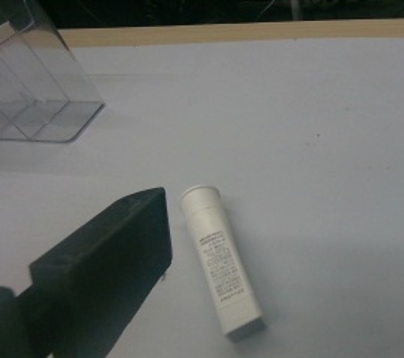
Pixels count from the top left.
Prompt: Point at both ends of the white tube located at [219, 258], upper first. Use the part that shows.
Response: [194, 186] and [246, 335]

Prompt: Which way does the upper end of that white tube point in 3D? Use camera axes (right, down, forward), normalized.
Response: [-0.25, -0.68, 0.69]

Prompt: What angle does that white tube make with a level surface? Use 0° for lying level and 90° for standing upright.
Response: 2°

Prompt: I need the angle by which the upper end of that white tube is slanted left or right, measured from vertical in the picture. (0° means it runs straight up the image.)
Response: 19° left

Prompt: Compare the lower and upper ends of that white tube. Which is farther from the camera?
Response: the upper end

